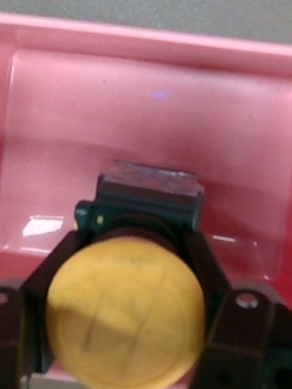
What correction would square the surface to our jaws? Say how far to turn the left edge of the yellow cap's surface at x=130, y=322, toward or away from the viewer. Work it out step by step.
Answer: Normal (right, down, forward): (-0.08, 0.20, -0.98)
Line between the fingertips: (1.00, -0.01, -0.05)
Result: Turn it 2 degrees toward the viewer.
